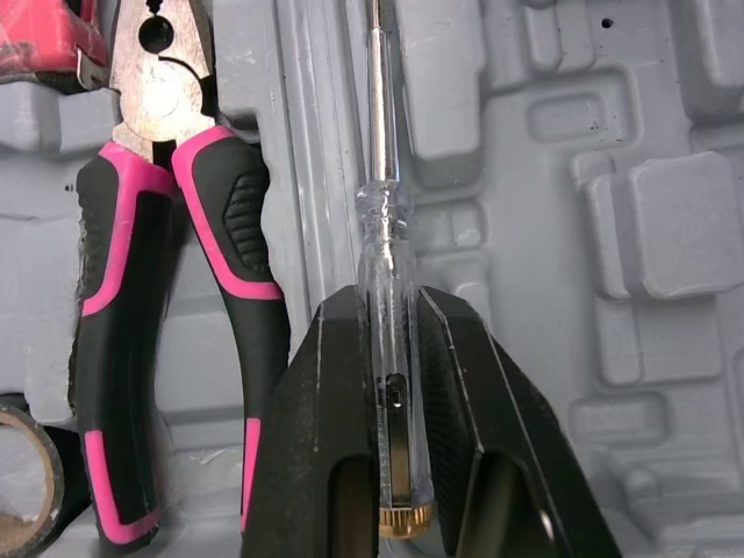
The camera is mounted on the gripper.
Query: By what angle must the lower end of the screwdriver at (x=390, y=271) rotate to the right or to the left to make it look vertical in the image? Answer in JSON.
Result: {"turn": "left", "degrees": 4}
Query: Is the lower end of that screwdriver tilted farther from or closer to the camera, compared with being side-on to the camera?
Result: closer
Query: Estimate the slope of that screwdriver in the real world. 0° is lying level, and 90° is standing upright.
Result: 12°
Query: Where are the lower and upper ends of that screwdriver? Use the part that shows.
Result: (x=406, y=537) and (x=373, y=0)
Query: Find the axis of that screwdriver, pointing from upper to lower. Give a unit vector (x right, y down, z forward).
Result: [0.05, 0.97, -0.22]
